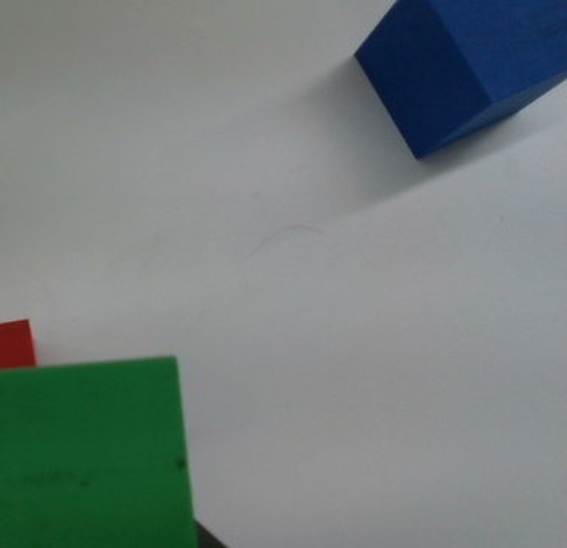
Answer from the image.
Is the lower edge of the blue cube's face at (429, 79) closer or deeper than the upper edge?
deeper
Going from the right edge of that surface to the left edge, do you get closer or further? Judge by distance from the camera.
further
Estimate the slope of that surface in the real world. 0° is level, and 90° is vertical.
77 degrees
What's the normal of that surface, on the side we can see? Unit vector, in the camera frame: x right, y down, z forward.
(-0.77, 0.42, -0.48)
